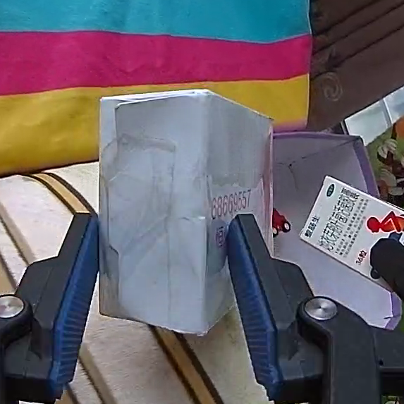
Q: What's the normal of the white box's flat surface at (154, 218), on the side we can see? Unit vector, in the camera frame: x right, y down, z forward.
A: [-0.32, 0.08, -0.94]
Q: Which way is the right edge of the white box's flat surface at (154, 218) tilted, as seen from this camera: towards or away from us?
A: Towards.
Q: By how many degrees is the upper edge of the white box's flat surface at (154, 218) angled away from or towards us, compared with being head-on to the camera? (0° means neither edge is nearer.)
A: Towards by 7°.
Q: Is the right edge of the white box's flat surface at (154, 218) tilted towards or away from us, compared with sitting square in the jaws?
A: Towards.
